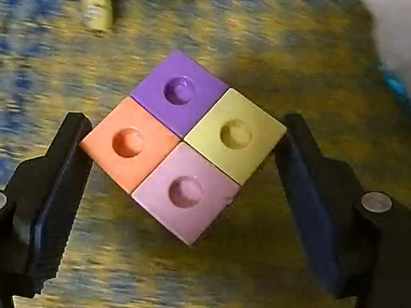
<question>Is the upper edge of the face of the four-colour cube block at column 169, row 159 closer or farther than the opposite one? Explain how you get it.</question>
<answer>Normal (right, down, forward): x=0.00, y=-0.27, z=-0.96
Result: farther</answer>
